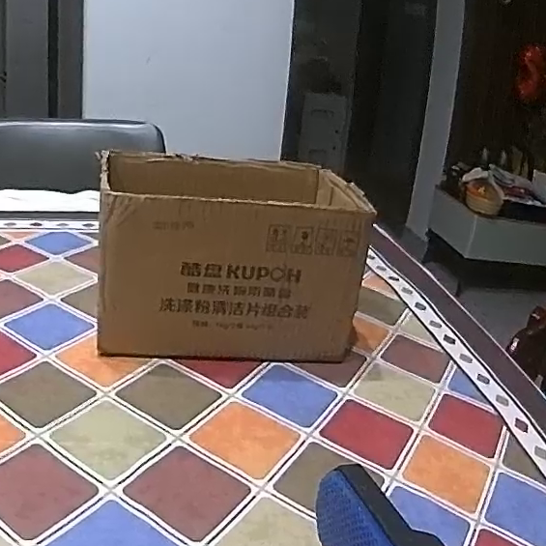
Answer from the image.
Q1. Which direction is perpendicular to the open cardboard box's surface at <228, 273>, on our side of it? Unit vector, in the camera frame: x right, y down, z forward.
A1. [0.22, 0.44, -0.87]

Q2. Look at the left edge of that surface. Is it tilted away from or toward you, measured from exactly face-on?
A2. Toward.

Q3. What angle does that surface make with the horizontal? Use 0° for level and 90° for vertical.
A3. 89°.

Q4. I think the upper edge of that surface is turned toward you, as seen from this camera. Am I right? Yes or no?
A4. Yes.

